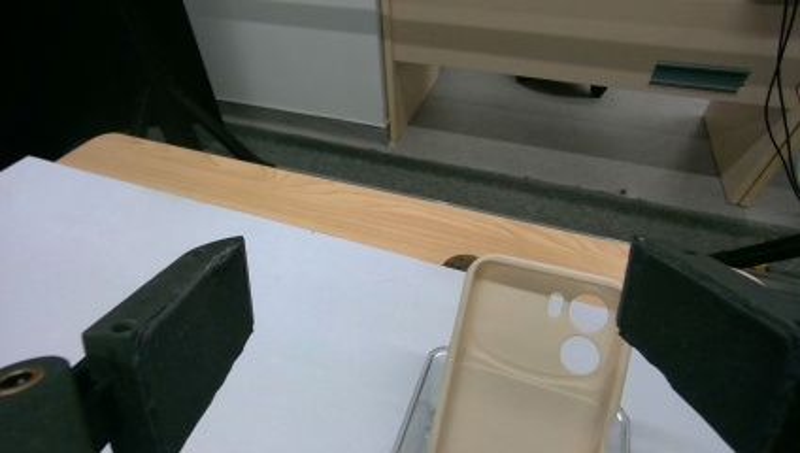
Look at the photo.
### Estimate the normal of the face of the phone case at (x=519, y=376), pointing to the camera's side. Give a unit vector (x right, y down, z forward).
(-0.22, -0.15, -0.96)

